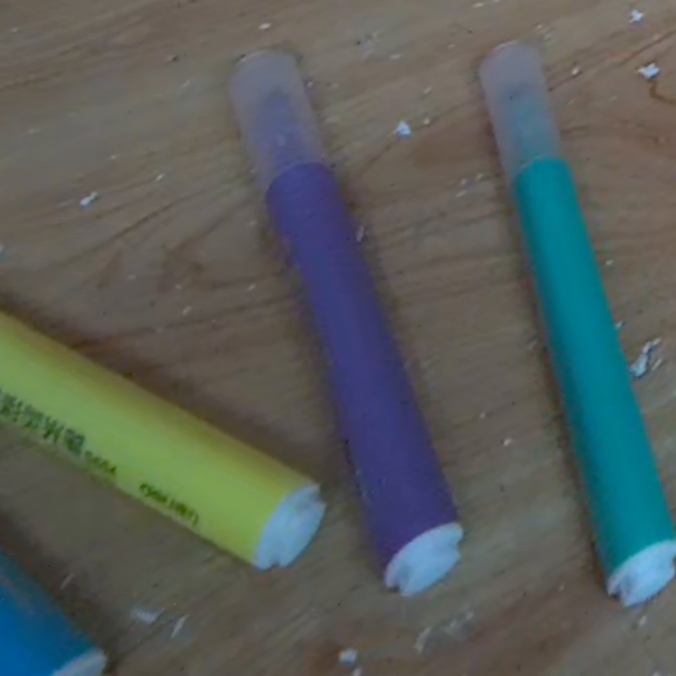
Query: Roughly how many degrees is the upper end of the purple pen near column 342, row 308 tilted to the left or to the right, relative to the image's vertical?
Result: 18 degrees left.
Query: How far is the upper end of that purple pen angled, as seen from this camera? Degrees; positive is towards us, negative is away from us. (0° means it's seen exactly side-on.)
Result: -29
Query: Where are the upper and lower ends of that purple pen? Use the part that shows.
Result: column 256, row 51 and column 434, row 584
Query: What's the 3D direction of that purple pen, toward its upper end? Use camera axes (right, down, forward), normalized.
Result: (-0.36, -0.82, 0.46)
